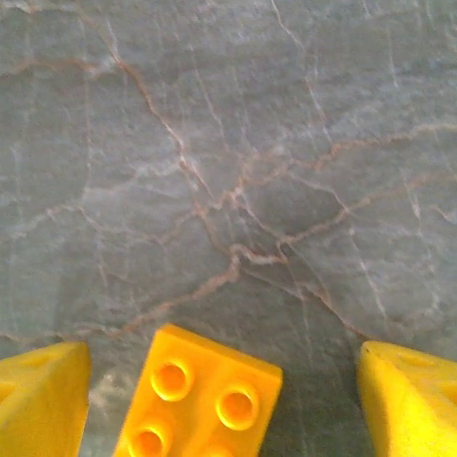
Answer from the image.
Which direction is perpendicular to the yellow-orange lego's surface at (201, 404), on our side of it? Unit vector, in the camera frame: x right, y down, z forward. [-0.12, -0.15, -0.98]
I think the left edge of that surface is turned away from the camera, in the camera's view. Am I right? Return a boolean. True
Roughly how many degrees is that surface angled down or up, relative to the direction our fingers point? 37 degrees up
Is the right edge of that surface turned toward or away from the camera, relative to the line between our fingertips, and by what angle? 8 degrees toward
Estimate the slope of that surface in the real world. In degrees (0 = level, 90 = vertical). 6 degrees
